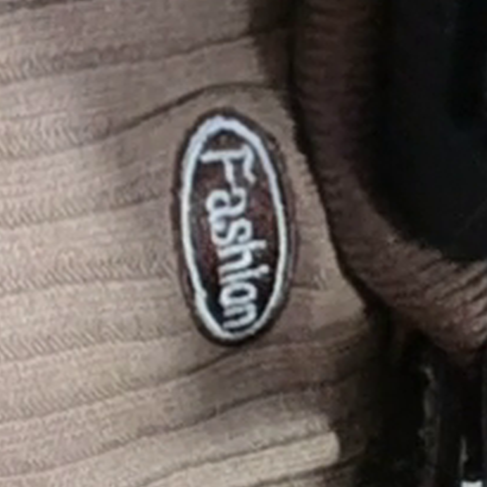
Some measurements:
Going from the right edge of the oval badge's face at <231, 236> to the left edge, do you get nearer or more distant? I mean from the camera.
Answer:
nearer
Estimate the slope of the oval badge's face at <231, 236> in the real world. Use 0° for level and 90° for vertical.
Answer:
1 degree
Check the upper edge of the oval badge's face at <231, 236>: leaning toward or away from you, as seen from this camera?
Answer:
toward
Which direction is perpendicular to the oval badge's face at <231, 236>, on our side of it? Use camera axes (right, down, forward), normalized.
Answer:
(0.39, 0.29, -0.87)
